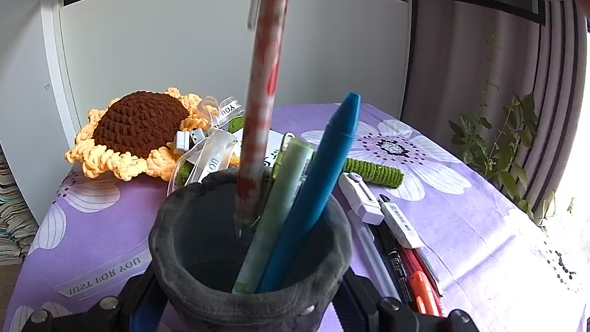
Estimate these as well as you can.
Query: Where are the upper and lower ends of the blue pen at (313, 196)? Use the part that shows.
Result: (356, 94) and (263, 295)
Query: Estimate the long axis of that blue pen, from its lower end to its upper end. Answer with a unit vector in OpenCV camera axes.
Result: [0.35, -0.88, -0.31]
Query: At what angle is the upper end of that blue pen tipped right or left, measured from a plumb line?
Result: right by 17°
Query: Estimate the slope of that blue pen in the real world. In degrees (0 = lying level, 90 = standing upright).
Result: 70°
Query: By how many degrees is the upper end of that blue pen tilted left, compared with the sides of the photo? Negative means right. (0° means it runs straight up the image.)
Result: -25
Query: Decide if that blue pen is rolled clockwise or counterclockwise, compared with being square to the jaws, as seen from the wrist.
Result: clockwise
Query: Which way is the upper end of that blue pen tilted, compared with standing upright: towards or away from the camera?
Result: away
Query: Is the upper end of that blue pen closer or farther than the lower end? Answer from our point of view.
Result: closer
